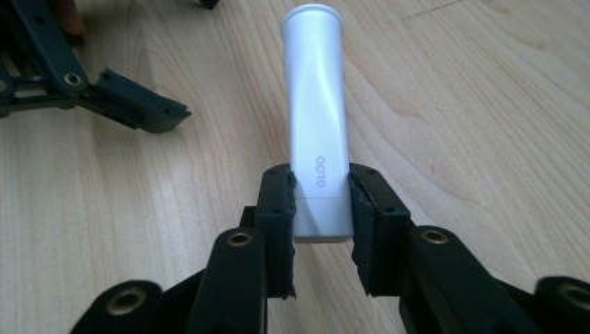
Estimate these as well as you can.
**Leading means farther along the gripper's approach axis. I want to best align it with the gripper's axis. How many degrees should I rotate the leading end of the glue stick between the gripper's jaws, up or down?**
turn it 59 degrees down

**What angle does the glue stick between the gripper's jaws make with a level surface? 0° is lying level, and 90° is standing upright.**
11 degrees

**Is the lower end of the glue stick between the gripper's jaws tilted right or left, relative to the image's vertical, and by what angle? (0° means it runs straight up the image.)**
5 degrees right

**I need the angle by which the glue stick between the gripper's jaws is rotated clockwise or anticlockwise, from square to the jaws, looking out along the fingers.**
4 degrees anticlockwise

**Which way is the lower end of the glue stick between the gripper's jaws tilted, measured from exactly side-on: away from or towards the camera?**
towards

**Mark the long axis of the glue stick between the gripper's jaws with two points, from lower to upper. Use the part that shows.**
<325, 241> and <306, 4>

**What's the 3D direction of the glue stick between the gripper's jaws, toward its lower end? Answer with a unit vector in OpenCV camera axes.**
x=0.06, y=0.97, z=-0.22

